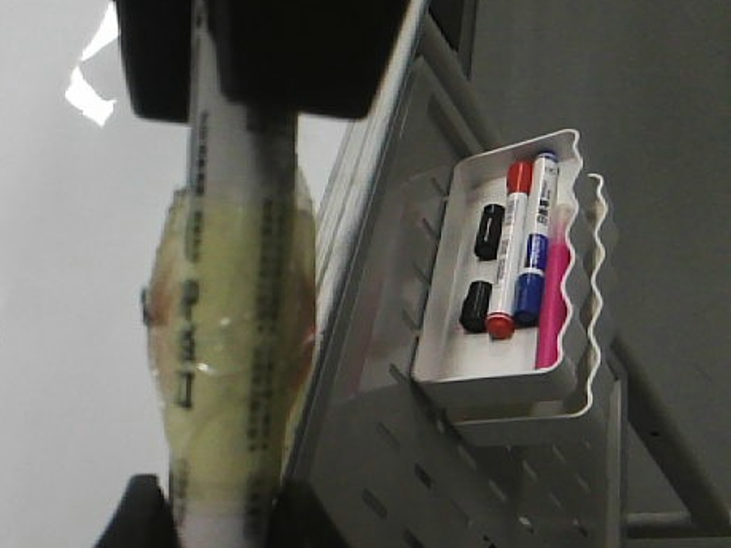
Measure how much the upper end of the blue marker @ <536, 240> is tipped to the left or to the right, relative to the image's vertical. 7 degrees to the right
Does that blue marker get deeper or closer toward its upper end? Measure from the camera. Deeper
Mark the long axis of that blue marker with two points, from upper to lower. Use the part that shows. <547, 152> and <525, 326>
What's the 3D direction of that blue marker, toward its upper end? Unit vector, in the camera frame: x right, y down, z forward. [0.20, -0.74, 0.64]
